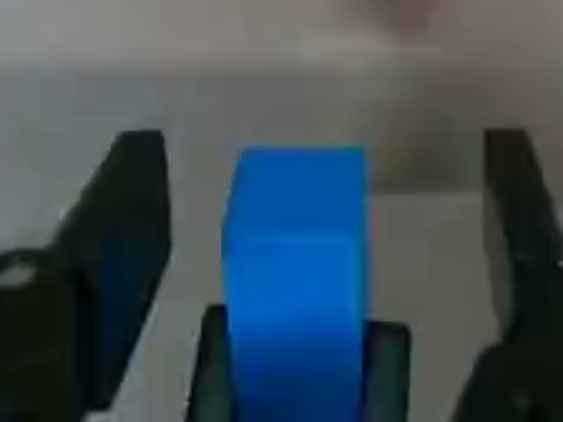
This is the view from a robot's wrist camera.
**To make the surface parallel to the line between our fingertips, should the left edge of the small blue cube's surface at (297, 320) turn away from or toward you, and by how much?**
turn it away from me by 7°

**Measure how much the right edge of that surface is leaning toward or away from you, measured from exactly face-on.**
away by 3°

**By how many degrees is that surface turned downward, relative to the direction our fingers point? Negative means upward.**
4

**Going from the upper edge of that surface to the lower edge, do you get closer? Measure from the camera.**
nope

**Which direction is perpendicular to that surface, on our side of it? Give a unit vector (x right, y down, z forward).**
[0.02, 0.54, -0.84]

